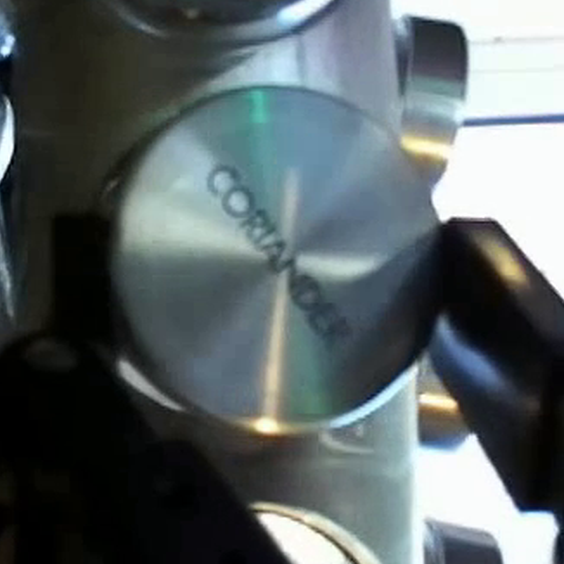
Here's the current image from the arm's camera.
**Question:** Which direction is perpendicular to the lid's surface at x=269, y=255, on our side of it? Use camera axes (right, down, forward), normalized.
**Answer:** x=0.17, y=-0.14, z=-0.97

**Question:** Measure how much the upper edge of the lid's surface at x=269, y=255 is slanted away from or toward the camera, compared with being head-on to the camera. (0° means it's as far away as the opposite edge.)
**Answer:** 9 degrees away

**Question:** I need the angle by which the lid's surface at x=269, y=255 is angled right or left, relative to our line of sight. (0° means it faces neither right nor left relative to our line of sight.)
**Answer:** 10 degrees right

